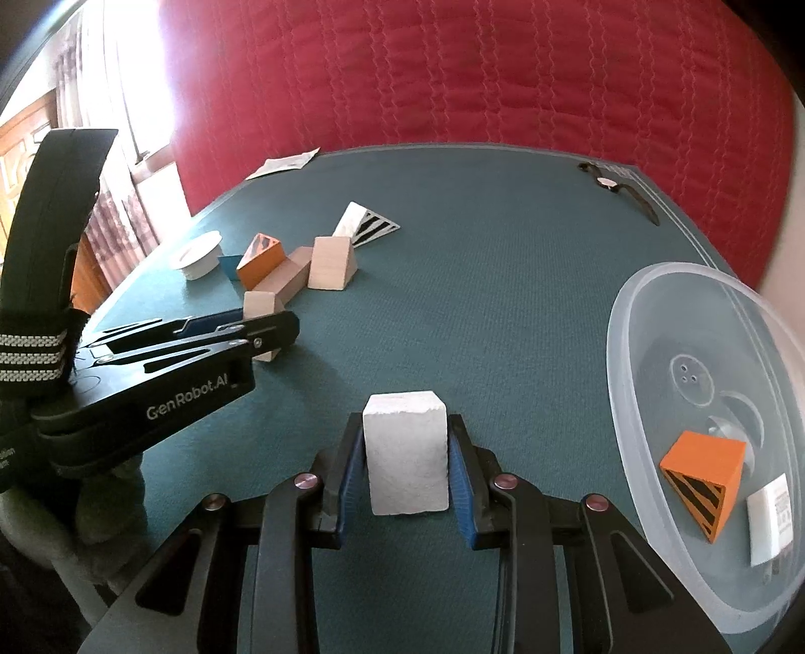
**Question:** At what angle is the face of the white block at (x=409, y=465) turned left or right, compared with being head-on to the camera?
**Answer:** right by 2 deg

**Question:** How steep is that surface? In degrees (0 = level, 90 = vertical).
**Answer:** 47 deg

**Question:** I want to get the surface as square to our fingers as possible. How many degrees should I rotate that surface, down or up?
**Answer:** turn it down by 10 deg

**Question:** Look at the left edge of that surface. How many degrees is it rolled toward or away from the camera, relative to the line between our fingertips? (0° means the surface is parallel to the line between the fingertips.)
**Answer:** toward the camera by 1 deg

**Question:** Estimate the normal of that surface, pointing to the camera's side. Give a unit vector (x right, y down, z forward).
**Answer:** (0.01, 0.04, -1.00)

